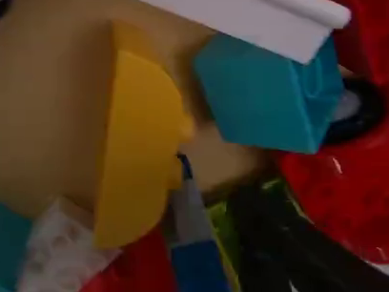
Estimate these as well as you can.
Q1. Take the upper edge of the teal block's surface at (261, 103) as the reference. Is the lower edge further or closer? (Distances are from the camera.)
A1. further

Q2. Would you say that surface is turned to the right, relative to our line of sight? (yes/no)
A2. no

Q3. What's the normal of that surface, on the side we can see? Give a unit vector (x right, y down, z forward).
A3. x=-0.49, y=0.61, z=-0.62

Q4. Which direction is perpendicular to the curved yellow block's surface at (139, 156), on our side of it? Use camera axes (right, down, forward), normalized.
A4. x=0.21, y=0.54, z=-0.82

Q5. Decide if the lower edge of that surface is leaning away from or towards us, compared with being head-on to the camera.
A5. away

